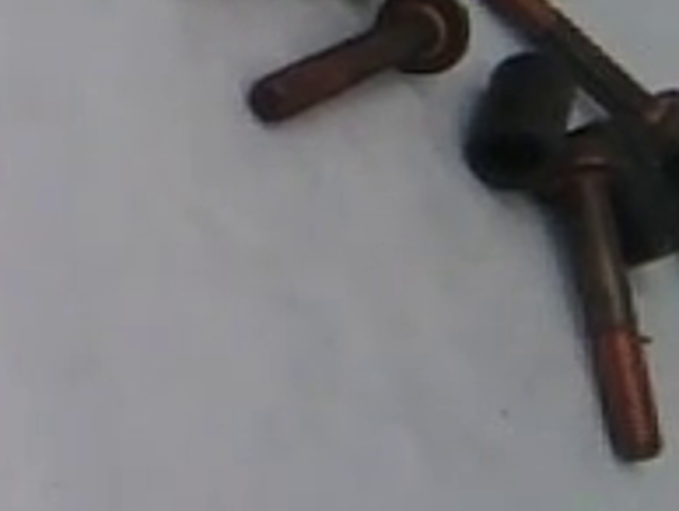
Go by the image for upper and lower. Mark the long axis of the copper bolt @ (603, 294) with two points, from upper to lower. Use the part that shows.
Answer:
(571, 131) and (635, 460)
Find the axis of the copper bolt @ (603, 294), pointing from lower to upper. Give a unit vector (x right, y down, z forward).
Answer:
[-0.10, -0.90, 0.43]
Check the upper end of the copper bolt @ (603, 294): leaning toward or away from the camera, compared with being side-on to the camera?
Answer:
Away
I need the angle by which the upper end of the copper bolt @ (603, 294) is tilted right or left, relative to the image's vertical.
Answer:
Left by 11°
